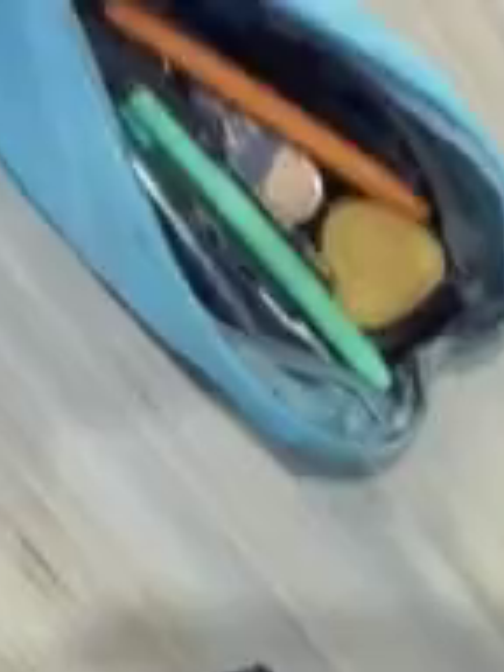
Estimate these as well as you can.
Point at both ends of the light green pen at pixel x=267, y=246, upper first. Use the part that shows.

x=133, y=90 and x=388, y=388

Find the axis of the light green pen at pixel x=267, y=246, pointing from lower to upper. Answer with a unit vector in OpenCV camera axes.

(-0.66, -0.75, -0.02)

